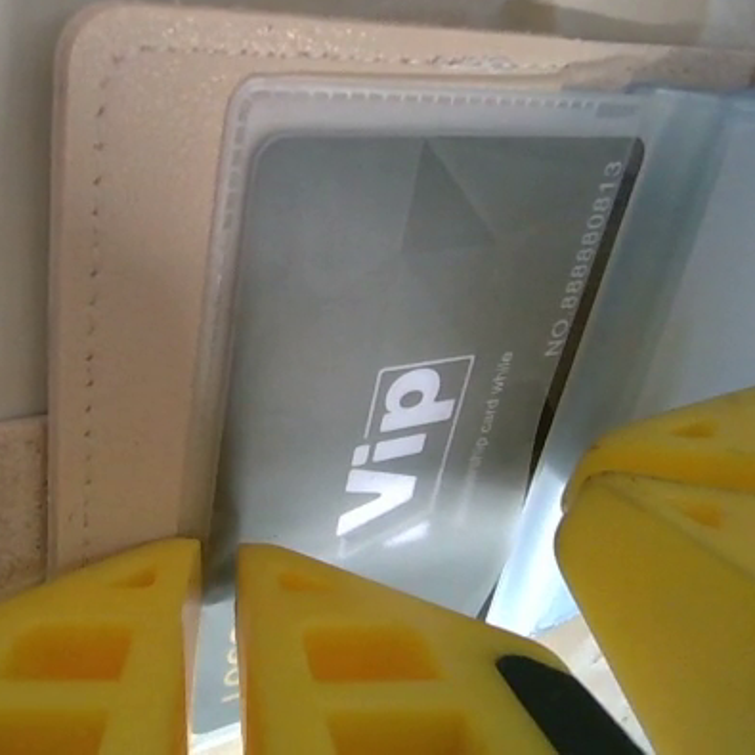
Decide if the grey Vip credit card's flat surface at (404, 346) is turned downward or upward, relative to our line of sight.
down
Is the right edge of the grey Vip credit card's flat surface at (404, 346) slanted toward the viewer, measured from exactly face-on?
no
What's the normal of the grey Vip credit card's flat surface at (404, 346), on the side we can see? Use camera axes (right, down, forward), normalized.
[0.59, 0.45, -0.67]
